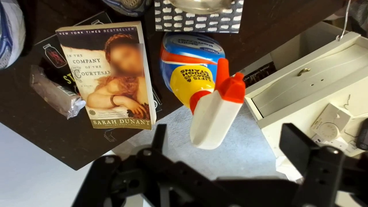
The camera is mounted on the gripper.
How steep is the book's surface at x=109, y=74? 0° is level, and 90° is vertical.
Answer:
4°
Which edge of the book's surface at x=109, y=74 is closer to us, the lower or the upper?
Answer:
the upper edge
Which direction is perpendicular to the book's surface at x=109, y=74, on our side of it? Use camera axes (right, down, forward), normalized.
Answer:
x=0.01, y=0.55, z=-0.84
